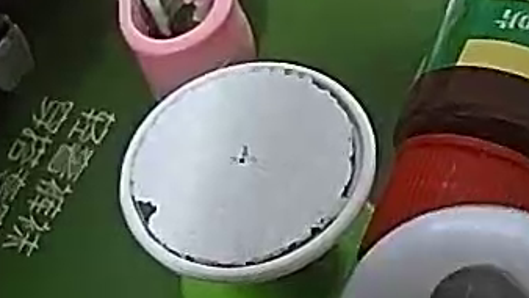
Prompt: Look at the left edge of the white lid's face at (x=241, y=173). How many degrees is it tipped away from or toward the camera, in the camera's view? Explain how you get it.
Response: Normal (right, down, forward): x=-0.22, y=-0.56, z=-0.80
Result: away by 17 degrees

